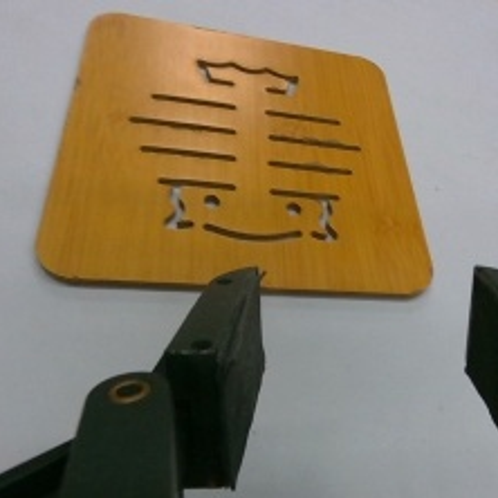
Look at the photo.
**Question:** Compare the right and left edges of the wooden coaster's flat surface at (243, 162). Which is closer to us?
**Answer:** left

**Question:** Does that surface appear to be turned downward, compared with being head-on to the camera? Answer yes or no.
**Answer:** no

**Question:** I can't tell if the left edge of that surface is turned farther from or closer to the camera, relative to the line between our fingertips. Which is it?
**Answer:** closer

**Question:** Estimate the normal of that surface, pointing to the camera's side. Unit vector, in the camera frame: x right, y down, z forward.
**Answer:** (0.13, -0.55, -0.83)

